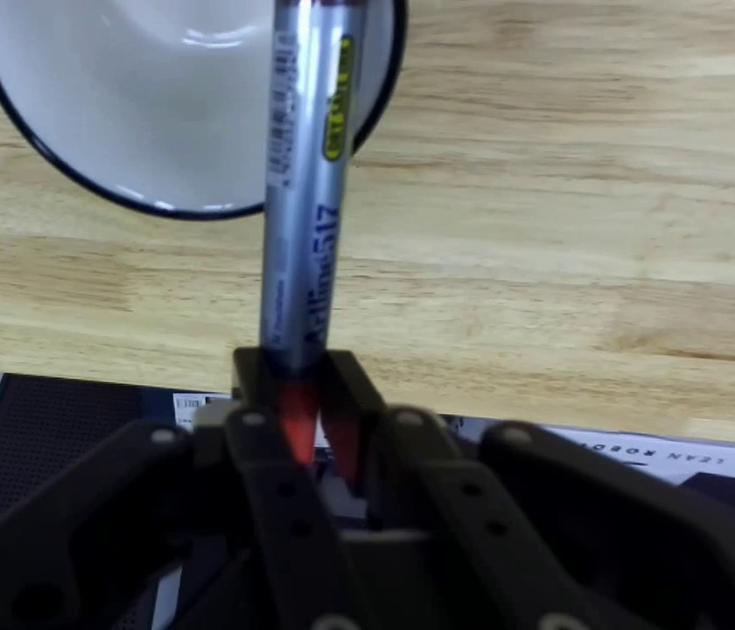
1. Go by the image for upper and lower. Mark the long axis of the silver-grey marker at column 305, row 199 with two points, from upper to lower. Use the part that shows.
column 319, row 0 and column 292, row 377
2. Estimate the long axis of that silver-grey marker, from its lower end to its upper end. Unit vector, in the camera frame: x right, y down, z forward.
x=0.11, y=-0.85, z=-0.52
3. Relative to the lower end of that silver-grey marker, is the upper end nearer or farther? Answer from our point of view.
nearer
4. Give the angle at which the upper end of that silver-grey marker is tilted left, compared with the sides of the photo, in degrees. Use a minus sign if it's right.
-4
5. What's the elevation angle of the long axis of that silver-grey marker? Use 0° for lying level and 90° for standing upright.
17°
